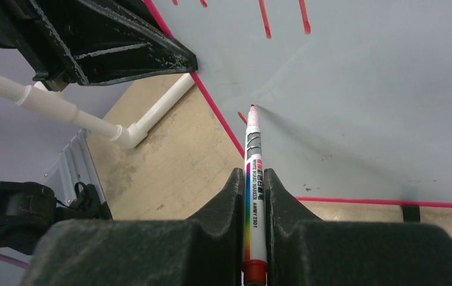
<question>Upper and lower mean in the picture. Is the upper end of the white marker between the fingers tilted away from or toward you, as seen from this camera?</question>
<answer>away</answer>
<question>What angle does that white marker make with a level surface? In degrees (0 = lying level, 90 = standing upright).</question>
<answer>25°</answer>
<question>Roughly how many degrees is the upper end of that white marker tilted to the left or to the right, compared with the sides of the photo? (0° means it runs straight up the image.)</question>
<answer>1° left</answer>
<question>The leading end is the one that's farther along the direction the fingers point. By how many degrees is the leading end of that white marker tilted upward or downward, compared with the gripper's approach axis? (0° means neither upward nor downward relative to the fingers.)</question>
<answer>13° down</answer>
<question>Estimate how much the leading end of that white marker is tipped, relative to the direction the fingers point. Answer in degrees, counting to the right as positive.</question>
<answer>-1</answer>
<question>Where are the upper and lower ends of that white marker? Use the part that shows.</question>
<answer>(x=252, y=104) and (x=255, y=285)</answer>
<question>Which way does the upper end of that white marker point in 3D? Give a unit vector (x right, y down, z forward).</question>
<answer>(0.08, -0.55, 0.83)</answer>
